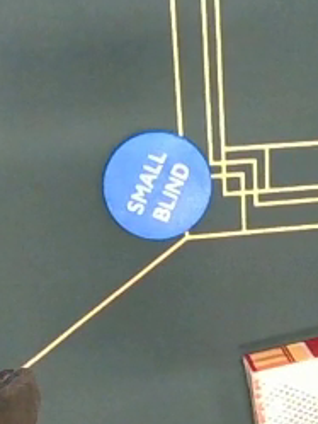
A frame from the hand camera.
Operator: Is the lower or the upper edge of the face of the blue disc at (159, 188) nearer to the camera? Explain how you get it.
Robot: Normal (right, down, forward): x=0.10, y=0.20, z=-0.97
Result: the upper edge
